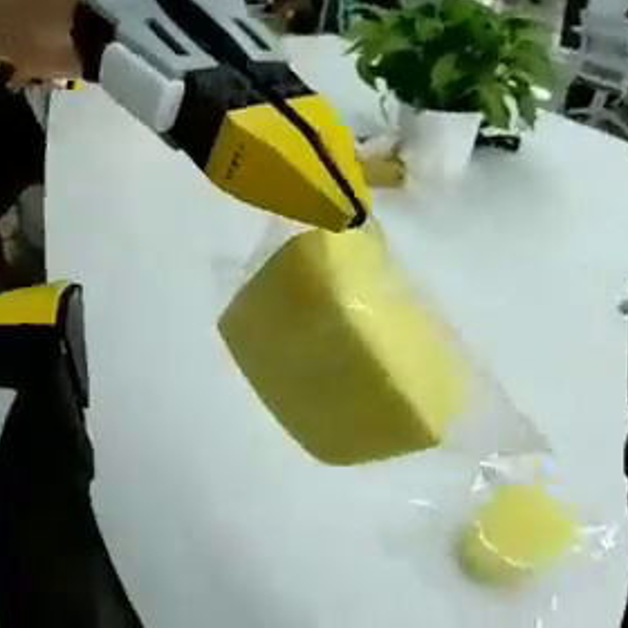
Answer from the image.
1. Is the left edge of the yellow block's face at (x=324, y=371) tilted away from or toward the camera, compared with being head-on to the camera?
Away
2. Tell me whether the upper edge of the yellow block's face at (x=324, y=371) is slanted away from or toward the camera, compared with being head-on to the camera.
Toward
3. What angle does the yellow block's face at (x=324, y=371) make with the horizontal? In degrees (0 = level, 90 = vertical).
74°
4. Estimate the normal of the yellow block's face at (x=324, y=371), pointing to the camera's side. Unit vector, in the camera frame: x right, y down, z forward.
x=-0.55, y=0.34, z=-0.76
